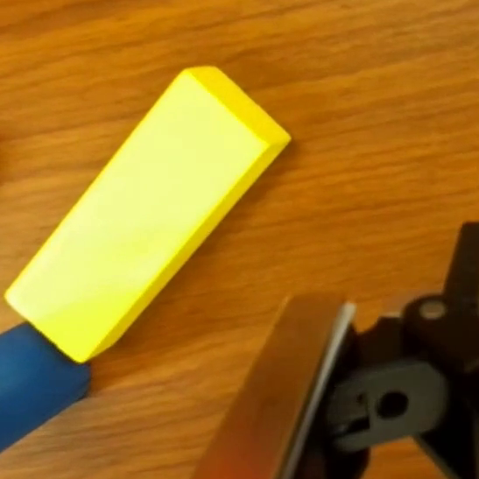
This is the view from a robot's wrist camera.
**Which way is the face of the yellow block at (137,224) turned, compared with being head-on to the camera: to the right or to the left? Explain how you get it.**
Normal (right, down, forward): x=-0.47, y=0.32, z=-0.82
Result: left

